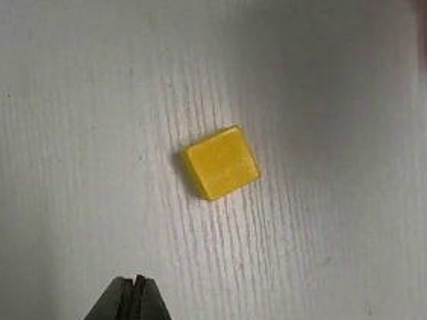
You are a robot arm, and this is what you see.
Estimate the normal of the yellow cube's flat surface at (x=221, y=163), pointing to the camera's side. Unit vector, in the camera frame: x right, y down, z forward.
(0.20, -0.05, -0.98)
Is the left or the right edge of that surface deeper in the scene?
the right edge
